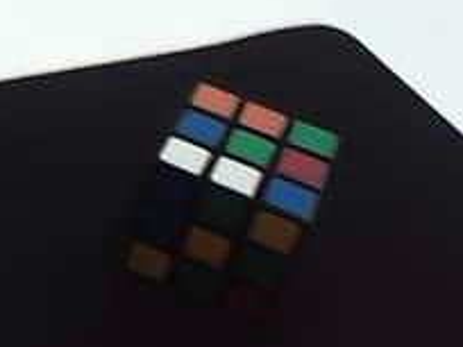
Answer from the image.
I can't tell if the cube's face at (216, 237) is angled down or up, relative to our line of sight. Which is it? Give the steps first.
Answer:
Normal (right, down, forward): x=-0.25, y=0.56, z=-0.79
Result: Down.
